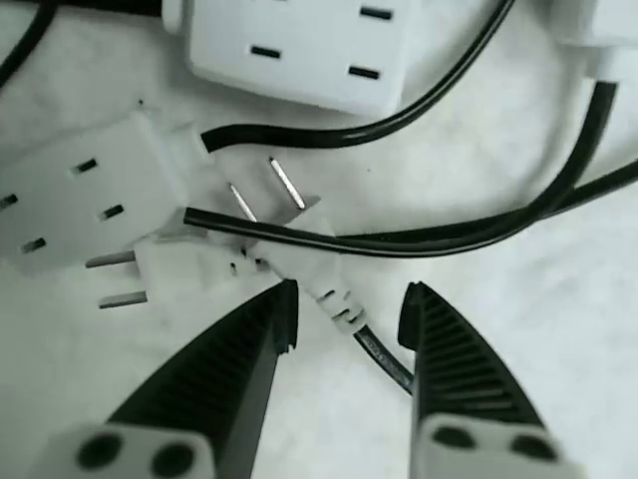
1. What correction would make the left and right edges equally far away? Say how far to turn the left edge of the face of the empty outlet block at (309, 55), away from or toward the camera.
turn it 2° toward the camera
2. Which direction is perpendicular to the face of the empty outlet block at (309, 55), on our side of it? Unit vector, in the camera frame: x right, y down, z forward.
(-0.02, 0.33, -0.94)
